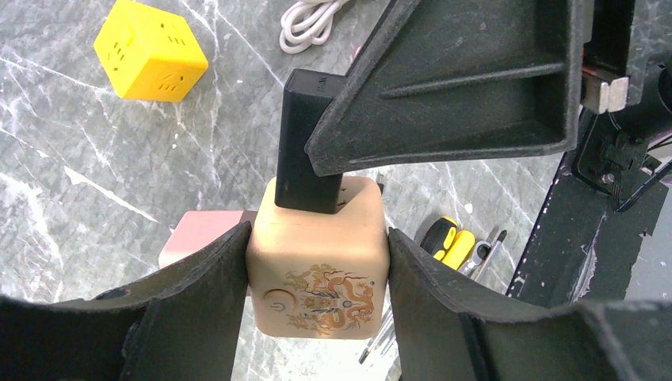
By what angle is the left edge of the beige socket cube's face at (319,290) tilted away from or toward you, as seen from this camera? 6 degrees away
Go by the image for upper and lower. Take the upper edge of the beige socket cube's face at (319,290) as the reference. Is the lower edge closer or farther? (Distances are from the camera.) farther
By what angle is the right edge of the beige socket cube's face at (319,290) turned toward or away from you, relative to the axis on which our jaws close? 2 degrees toward
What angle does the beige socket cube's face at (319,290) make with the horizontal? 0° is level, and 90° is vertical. 40 degrees
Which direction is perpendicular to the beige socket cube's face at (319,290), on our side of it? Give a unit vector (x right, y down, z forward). (-0.04, 0.45, -0.89)
